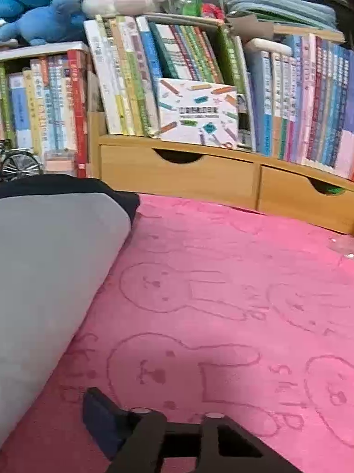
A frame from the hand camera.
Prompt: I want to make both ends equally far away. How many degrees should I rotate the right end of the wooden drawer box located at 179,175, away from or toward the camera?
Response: Turn it 4° toward the camera.

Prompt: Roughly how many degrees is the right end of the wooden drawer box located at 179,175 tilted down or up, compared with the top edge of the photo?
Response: 10° down.

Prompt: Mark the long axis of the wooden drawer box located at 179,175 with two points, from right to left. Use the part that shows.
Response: 257,192 and 99,164

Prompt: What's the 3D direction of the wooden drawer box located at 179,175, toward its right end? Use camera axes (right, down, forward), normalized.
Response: [0.98, 0.15, 0.08]

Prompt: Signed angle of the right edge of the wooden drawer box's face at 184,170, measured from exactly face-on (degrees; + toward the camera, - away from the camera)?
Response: -4

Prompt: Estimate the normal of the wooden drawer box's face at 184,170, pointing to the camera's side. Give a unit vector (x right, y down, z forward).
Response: [0.04, 0.27, -0.96]

